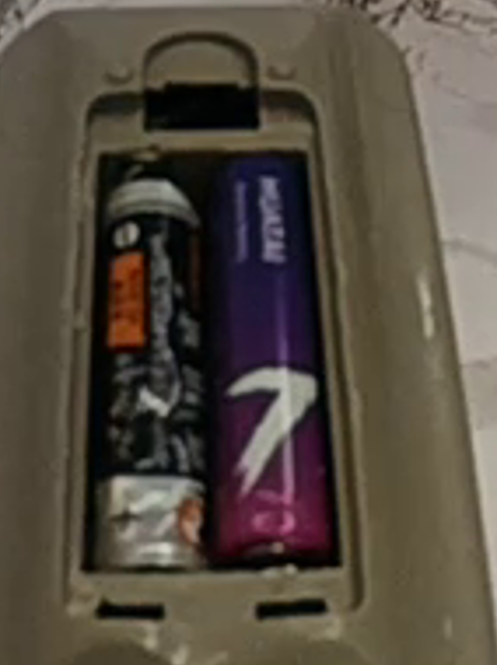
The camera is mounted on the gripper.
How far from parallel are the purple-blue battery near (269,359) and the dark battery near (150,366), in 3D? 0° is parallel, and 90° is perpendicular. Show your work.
Ends: upper (260,155); lower (277,563)
Axis, lower to upper (right, down, forward): x=-0.03, y=-0.85, z=0.52
Other ends: upper (155,163); lower (147,570)
Other axis, lower to upper: x=-0.03, y=-0.85, z=0.52
Result: 0°.
